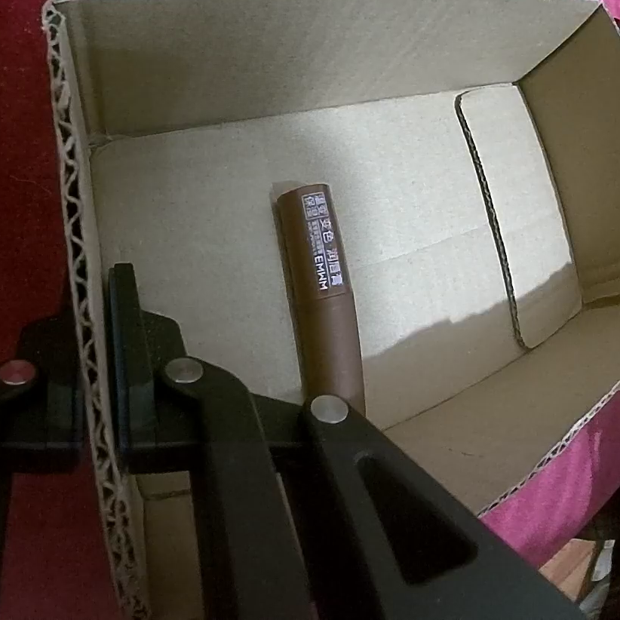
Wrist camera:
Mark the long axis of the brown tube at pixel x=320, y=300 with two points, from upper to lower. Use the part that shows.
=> x=294, y=181 and x=336, y=419
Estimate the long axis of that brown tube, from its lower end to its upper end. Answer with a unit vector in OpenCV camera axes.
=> (-0.20, -0.98, -0.08)
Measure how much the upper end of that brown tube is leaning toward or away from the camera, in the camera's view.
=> toward the camera by 4°
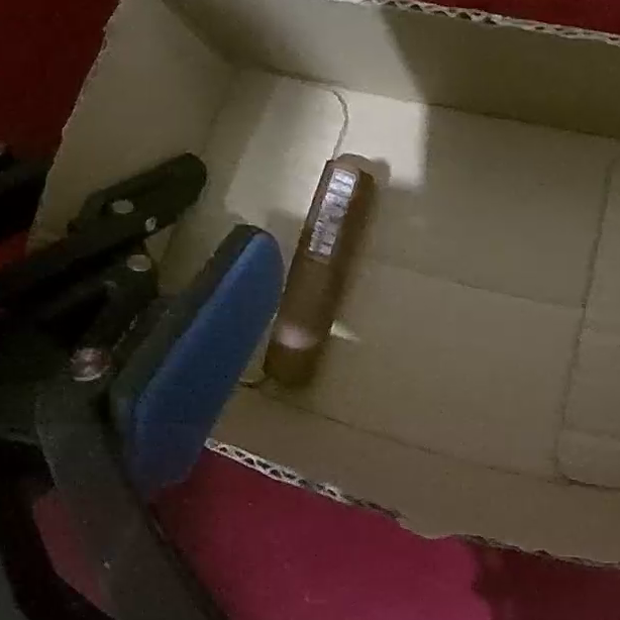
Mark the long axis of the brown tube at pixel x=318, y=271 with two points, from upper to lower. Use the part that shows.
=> x=355, y=157 and x=286, y=385
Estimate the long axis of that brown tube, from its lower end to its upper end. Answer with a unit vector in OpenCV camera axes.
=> (0.30, -0.94, -0.13)
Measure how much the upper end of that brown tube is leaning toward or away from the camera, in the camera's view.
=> toward the camera by 4°
